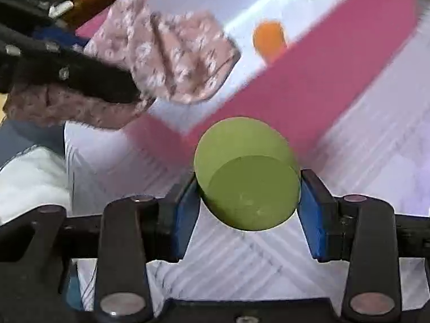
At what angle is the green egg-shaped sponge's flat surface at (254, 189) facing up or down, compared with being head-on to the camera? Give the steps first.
Normal (right, down, forward): [-0.04, 0.41, -0.91]
Result: Down by 28°
